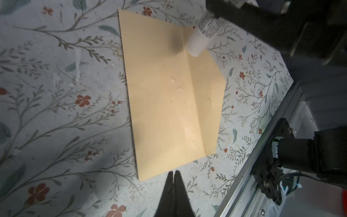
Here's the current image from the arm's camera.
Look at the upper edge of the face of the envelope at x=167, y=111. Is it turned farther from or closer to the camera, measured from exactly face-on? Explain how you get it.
Normal (right, down, forward): [0.45, -0.19, -0.87]
Result: farther
